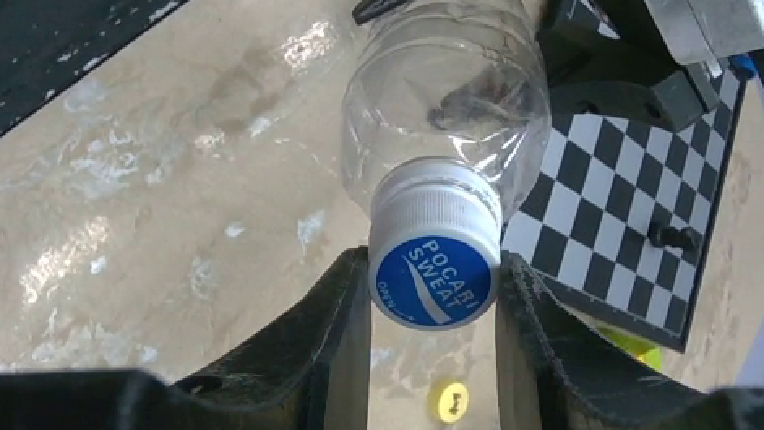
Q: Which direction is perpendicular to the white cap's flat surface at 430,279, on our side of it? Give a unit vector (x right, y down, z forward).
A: (-0.08, 0.41, -0.91)
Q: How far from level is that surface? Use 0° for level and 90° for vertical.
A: 43 degrees
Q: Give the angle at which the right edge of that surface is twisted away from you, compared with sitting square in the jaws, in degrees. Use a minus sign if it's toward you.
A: 0
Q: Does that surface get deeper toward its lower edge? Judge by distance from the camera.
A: Yes
